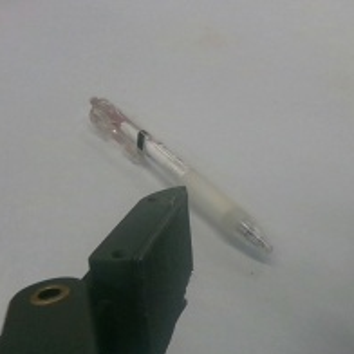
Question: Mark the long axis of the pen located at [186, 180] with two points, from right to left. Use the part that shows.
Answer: [271, 250] and [89, 101]

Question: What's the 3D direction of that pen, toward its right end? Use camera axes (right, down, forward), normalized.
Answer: x=0.56, y=0.47, z=-0.68

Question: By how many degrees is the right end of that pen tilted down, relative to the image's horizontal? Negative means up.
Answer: 39

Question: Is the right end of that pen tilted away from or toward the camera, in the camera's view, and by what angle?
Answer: 46 degrees toward the camera

